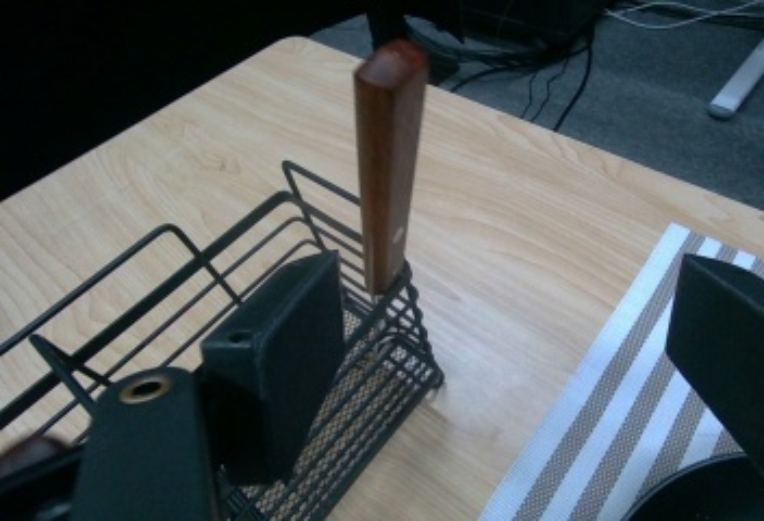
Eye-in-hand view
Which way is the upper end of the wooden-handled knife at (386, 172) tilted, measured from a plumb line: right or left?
Right.

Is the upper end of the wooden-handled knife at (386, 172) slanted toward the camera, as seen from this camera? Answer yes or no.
Yes.

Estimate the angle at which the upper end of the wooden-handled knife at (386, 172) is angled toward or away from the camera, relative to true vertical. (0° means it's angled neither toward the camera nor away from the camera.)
Toward the camera by 12°.

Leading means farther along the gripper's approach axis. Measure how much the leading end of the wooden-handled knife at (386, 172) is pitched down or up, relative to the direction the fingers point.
Down by 48°.

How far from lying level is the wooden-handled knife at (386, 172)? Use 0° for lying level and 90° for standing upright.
75°.

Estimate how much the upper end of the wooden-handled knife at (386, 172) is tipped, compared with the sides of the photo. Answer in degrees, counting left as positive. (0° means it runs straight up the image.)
-1

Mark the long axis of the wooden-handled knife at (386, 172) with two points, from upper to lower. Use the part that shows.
(390, 38) and (383, 294)

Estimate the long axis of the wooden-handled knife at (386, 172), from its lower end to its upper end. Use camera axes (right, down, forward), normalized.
[0.01, -0.49, -0.87]

